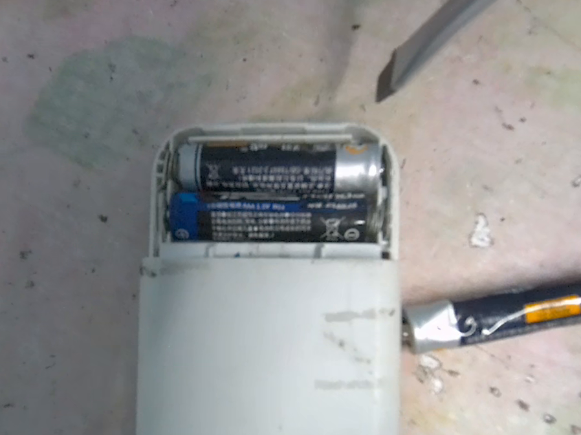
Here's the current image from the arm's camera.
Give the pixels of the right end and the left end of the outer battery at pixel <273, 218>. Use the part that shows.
<378, 220> and <168, 217>
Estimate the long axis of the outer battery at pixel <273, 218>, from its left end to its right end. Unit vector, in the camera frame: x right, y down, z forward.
x=1.00, y=0.02, z=0.00
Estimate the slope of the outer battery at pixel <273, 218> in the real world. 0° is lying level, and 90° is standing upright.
4°
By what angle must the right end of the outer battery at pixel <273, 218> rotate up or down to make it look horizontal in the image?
turn it 1° up
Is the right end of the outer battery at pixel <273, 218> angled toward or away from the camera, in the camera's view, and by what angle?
2° toward
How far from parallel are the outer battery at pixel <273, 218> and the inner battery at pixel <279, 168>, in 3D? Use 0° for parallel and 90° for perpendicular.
0°
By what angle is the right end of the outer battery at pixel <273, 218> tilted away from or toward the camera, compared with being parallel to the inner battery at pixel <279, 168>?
0°
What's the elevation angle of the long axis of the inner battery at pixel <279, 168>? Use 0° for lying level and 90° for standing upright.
4°
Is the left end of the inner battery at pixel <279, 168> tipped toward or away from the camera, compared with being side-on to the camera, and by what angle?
1° away
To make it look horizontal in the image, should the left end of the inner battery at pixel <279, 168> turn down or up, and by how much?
0°
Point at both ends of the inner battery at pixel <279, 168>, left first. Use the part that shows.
<177, 168> and <382, 169>
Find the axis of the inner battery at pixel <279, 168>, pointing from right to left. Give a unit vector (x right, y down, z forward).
x=-1.00, y=-0.01, z=0.00
